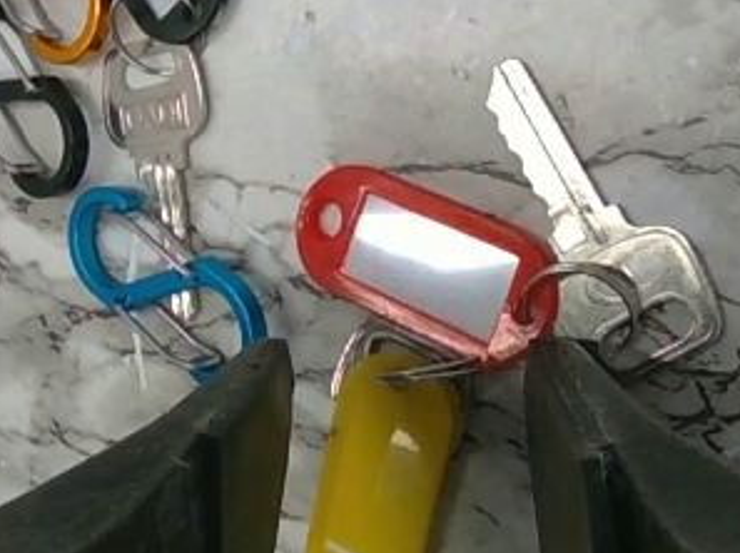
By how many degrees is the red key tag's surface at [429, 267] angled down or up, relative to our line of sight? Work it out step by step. Normal (right, down, forward): [-0.49, 0.08, -0.87]
Result: 5° down.
